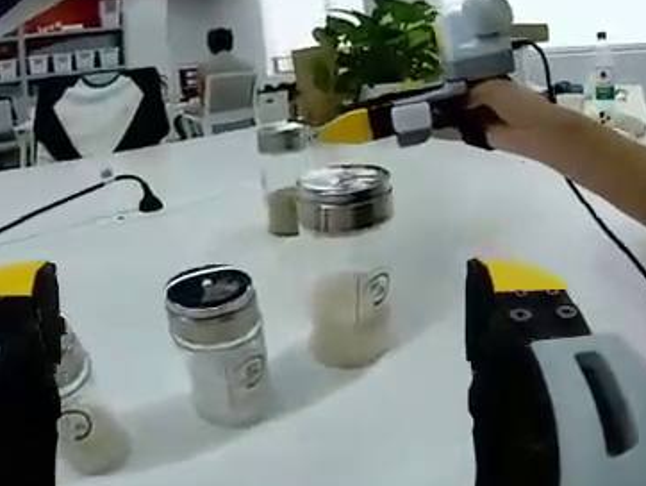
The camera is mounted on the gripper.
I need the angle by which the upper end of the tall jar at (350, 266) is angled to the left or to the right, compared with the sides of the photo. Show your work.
Ends: upper (343, 164); lower (353, 367)
Result: to the left by 3°

